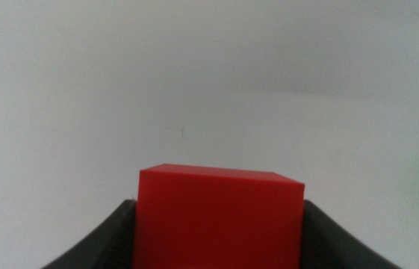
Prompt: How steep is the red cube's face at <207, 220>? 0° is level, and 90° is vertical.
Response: 6°

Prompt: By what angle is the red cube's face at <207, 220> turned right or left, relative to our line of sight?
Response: right by 3°

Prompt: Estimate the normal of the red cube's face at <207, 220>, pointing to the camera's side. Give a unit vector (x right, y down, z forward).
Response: (0.05, -0.05, -1.00)

